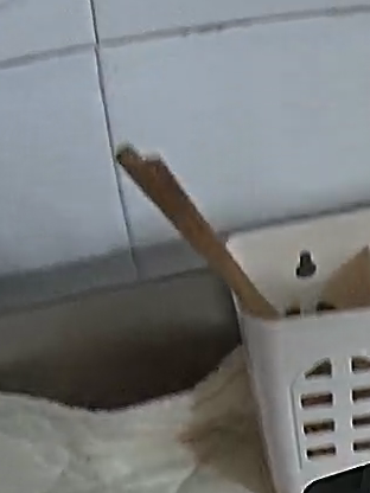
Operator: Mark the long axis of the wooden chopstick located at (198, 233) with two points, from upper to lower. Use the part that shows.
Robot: (126, 142) and (272, 321)
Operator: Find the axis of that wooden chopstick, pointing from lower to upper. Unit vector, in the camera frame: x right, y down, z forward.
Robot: [-0.47, -0.53, -0.71]
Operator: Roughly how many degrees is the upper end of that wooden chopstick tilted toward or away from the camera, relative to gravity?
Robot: Toward by 15°
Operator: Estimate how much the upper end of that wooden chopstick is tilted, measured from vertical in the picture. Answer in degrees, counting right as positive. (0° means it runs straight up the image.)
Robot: -39
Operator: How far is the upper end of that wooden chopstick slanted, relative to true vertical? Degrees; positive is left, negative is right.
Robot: 22
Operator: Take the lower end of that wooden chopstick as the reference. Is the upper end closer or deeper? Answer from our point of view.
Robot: Closer
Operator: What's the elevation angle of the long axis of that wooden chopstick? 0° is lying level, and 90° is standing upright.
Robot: 64°
